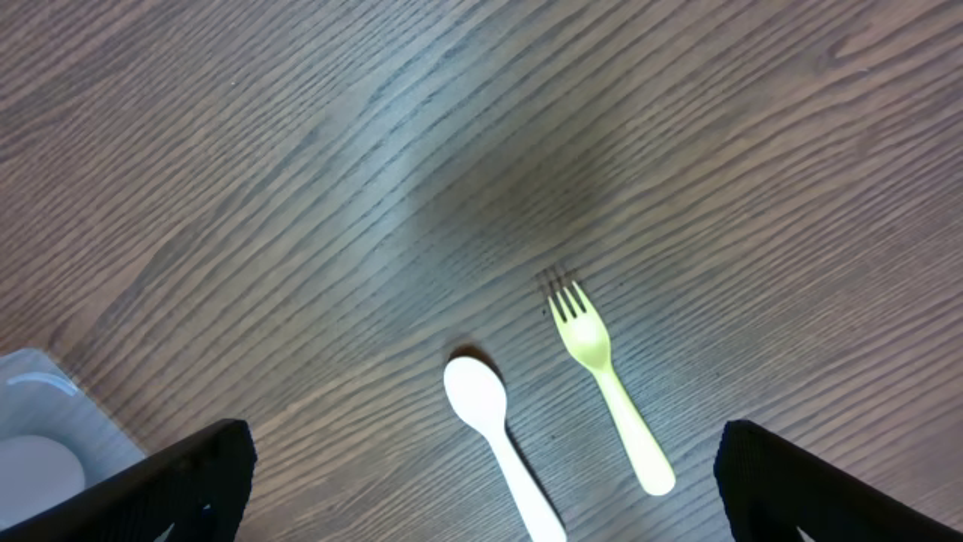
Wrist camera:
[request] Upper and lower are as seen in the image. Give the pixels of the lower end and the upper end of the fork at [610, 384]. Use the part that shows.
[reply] [666, 493] and [560, 288]
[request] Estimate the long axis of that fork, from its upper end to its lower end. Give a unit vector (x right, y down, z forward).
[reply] [0.47, 0.85, 0.24]
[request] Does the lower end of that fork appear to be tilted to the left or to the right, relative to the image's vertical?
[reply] Right.
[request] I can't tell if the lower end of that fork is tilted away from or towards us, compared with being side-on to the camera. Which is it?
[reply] Away.
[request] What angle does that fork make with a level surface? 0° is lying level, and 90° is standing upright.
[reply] 0 deg.
